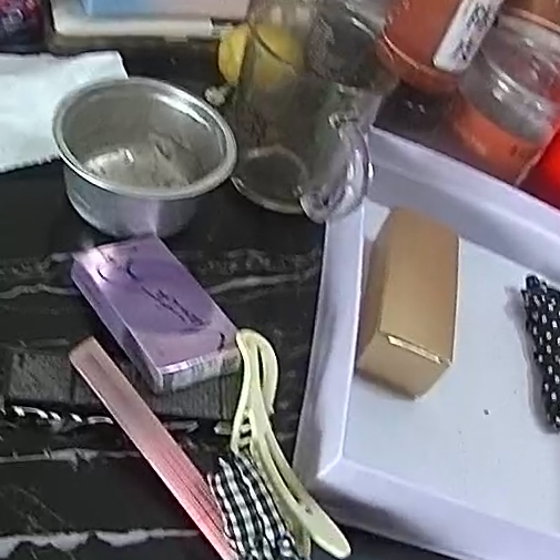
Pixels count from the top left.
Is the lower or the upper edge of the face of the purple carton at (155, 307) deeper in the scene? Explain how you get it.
Normal (right, down, forward): (0.26, -0.76, -0.60)
Result: The upper edge
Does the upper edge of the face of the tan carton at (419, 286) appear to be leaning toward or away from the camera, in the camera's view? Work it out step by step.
Normal (right, down, forward): (0.31, -0.60, -0.74)
Result: Away from the camera
